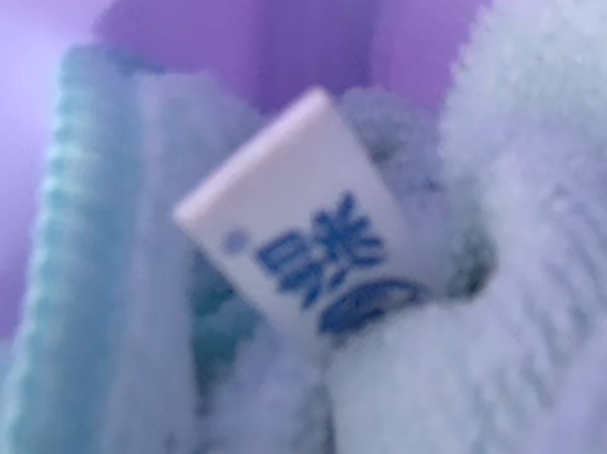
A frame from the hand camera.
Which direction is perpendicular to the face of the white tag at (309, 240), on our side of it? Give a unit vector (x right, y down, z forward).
[0.11, 0.51, -0.85]
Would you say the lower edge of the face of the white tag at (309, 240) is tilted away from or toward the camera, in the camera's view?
away
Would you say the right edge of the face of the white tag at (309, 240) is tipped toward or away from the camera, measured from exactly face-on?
away
